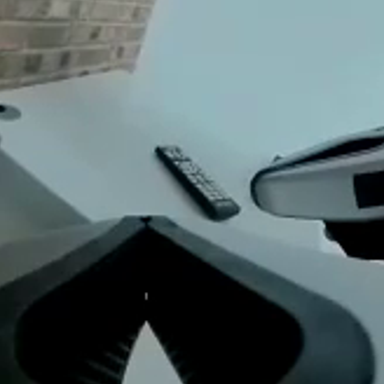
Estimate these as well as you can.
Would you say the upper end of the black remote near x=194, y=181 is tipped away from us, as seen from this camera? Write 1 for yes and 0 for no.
1
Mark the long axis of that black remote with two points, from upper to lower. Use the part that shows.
x=160, y=144 and x=230, y=219
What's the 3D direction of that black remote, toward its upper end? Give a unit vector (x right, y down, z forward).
[-0.53, -0.59, 0.61]
